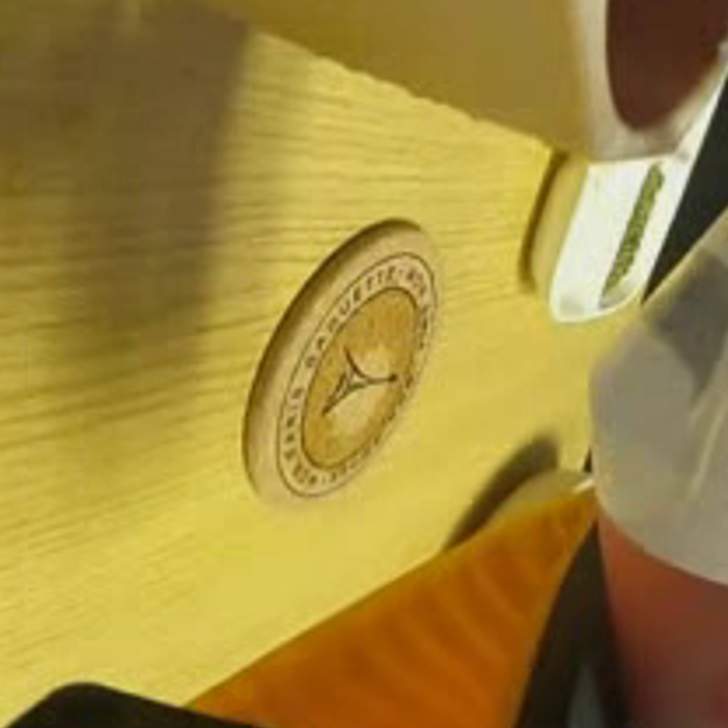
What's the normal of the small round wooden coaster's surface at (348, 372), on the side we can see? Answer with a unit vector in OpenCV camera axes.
(0.83, 0.33, -0.45)

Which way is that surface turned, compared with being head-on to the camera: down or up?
Down.

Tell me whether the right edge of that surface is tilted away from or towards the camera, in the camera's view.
Away.

